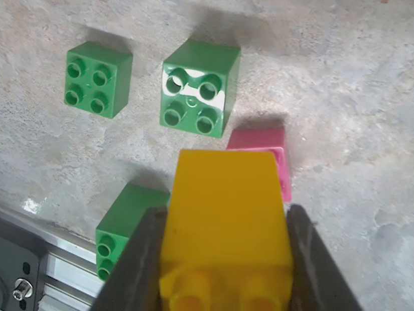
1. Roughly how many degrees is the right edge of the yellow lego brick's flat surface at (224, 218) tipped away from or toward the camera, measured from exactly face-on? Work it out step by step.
Normal (right, down, forward): (0.00, -0.73, -0.69)
Result: 2 degrees away.
